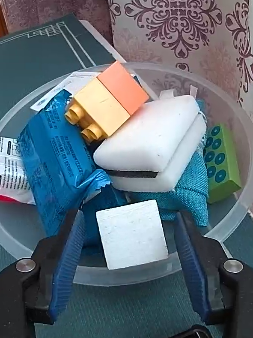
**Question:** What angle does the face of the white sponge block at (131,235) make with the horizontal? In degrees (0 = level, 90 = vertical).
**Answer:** 28°

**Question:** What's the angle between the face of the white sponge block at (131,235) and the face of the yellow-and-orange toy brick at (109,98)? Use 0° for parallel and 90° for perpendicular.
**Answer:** 27°

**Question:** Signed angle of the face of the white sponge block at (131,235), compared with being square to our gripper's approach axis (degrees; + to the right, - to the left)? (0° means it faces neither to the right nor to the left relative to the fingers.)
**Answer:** -4

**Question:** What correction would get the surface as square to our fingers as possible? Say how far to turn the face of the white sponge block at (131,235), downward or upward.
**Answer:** Turn it 32° downward

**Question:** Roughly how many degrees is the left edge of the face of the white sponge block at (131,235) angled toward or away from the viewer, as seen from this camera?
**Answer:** 2° away from the viewer

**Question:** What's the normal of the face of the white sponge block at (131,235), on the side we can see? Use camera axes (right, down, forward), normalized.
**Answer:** x=-0.06, y=-0.20, z=-0.98

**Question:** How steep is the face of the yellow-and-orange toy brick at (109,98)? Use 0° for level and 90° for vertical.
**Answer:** 47°

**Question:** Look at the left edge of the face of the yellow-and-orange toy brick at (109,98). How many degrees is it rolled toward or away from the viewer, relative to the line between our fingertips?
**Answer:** 22° toward the viewer

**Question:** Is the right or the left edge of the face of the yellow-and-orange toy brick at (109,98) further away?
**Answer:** The right edge

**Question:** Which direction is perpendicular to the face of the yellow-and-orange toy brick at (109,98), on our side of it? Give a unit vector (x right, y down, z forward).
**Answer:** x=0.37, y=-0.01, z=-0.93

